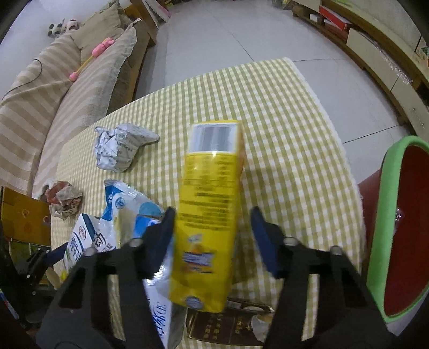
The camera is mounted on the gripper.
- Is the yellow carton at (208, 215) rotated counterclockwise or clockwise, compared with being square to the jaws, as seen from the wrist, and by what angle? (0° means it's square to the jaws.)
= CW by 8 degrees
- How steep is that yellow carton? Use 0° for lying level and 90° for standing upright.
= 1 degree
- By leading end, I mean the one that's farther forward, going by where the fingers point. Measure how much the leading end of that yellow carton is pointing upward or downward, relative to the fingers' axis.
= Up by 58 degrees
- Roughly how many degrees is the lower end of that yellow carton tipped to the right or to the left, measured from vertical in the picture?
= Left by 7 degrees
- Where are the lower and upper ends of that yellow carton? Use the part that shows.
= (196, 310) and (220, 118)
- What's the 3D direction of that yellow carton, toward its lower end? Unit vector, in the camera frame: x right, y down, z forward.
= [-0.11, 0.96, -0.26]
